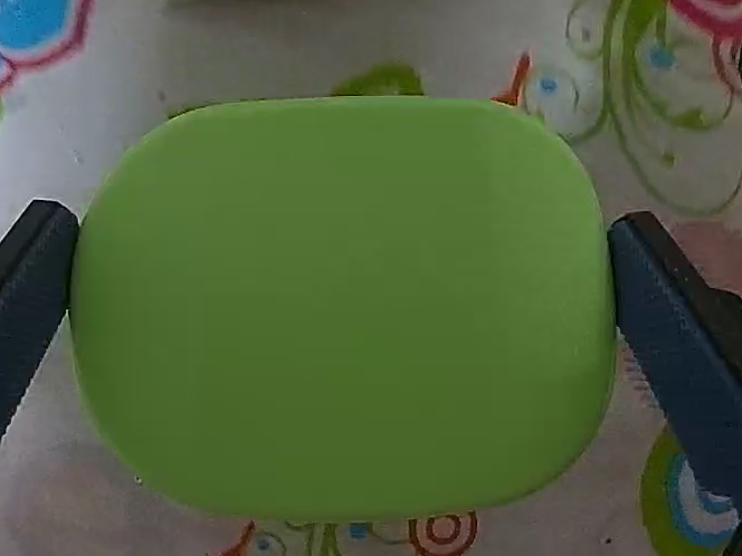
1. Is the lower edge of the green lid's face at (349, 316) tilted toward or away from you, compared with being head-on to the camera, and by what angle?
0°
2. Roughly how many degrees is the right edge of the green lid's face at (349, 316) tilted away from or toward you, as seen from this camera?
0°
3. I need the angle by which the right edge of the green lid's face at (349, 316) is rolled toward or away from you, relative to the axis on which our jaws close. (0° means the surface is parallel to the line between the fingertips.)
Toward by 1°
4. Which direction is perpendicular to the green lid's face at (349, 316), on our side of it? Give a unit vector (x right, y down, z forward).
(0.04, -0.05, -1.00)
